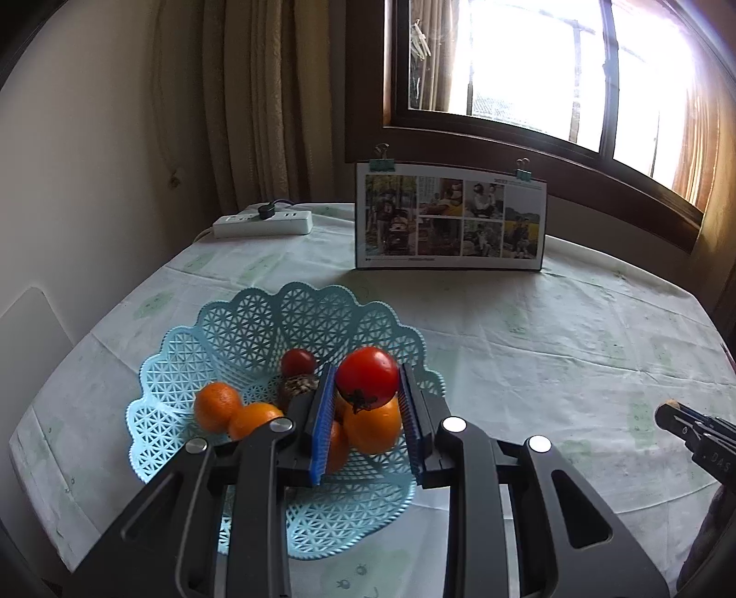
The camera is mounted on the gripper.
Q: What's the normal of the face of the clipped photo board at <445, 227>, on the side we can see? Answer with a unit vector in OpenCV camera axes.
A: [0.05, 0.33, -0.94]
